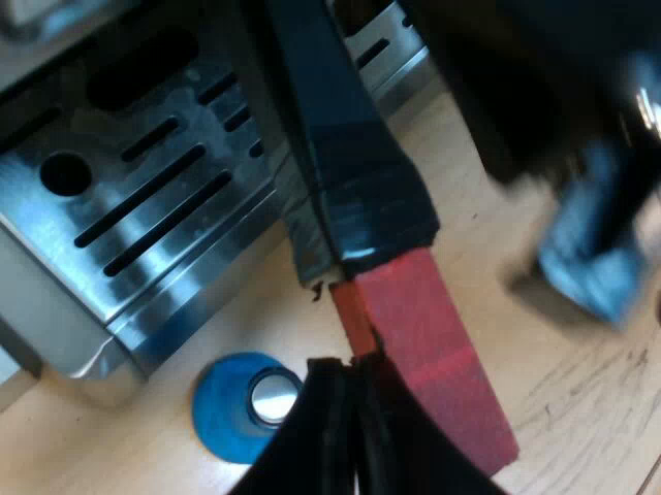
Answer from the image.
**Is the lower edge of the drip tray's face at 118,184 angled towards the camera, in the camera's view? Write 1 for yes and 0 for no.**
1

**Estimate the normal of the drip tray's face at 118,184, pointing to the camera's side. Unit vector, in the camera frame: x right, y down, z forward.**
[0.32, -0.27, -0.91]

